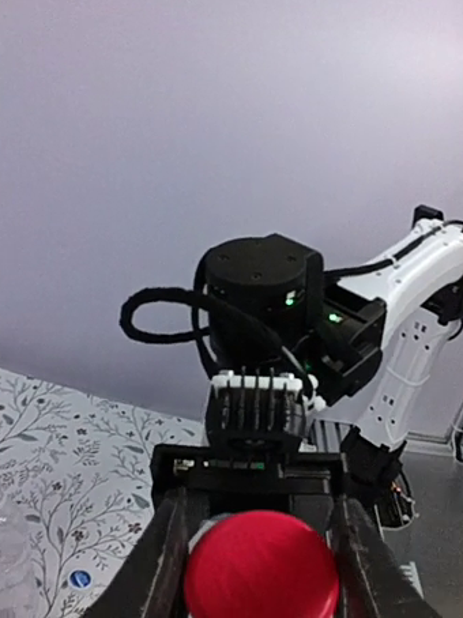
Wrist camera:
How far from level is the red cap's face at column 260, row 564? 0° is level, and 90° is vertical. 21 deg.
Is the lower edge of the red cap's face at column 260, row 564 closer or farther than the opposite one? Closer.
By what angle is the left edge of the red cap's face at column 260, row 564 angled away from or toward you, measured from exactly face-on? Toward by 4 deg.
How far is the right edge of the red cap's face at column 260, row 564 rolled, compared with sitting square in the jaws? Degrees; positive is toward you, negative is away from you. -4
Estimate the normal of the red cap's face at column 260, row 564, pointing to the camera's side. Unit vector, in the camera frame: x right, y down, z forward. (0.02, -0.74, -0.67)
